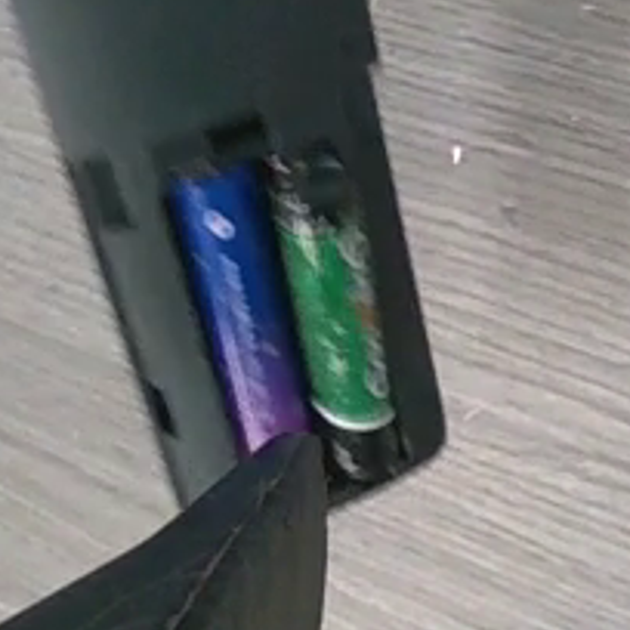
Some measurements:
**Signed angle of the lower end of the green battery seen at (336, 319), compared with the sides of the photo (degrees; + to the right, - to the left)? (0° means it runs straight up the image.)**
11

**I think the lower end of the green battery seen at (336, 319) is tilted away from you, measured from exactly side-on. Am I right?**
Yes.

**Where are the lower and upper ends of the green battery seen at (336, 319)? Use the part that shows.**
(369, 482) and (302, 154)

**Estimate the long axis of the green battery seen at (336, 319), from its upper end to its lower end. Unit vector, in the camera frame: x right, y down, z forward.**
[0.18, 0.89, 0.41]

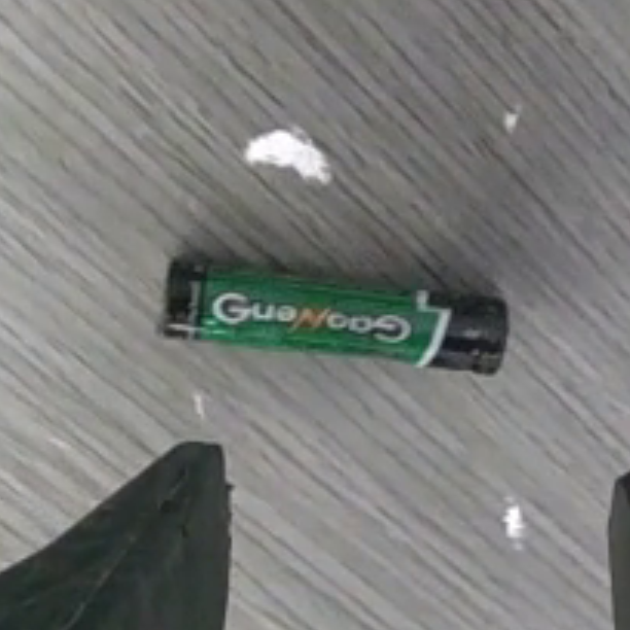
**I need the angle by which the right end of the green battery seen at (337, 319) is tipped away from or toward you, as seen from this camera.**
Away by 6°.

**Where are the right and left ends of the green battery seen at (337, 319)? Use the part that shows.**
(506, 338) and (165, 300)

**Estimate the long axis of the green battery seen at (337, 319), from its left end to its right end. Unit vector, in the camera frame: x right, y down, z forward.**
[0.99, 0.11, 0.08]

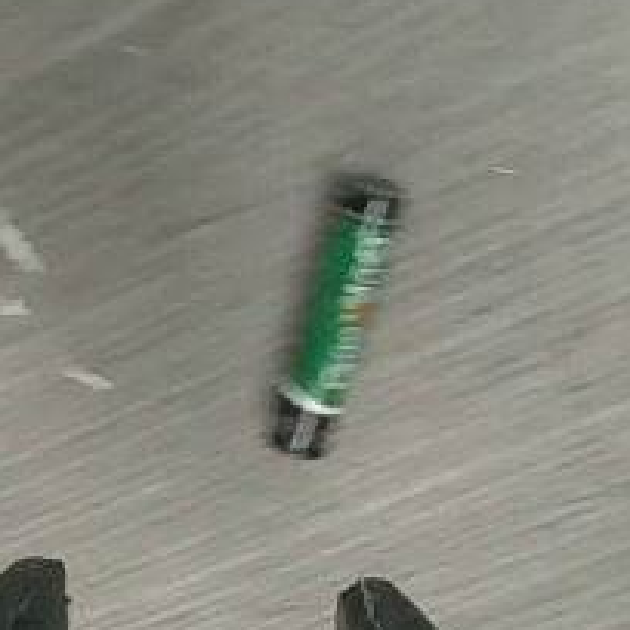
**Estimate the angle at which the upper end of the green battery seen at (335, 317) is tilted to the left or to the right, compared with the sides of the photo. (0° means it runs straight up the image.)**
Right by 16°.

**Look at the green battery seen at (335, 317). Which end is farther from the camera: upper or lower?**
Lower.

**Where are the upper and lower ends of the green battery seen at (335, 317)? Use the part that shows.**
(376, 177) and (295, 455)

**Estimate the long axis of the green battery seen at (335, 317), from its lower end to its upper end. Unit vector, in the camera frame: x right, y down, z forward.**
[0.27, -0.94, -0.21]

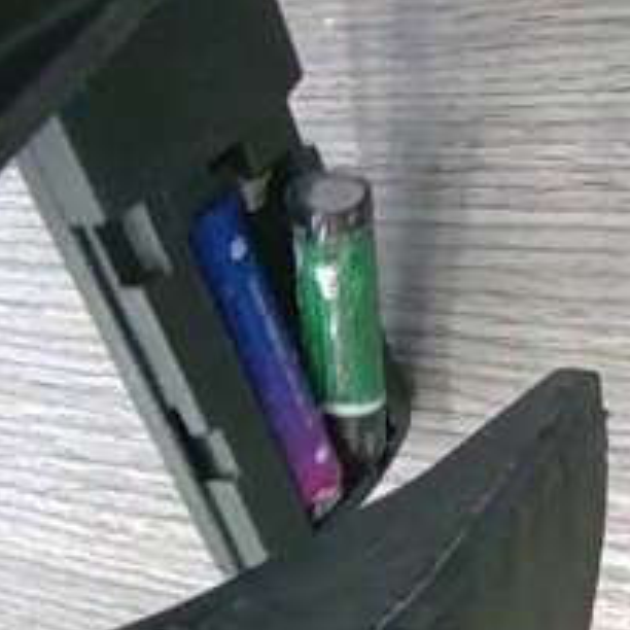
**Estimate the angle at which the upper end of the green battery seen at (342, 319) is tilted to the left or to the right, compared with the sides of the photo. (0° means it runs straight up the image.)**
Left by 6°.

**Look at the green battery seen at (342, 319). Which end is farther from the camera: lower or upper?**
Lower.

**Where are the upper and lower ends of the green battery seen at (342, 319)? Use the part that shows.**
(327, 172) and (358, 467)

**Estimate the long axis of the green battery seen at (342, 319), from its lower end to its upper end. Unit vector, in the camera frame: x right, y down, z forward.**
[-0.10, -0.87, -0.47]

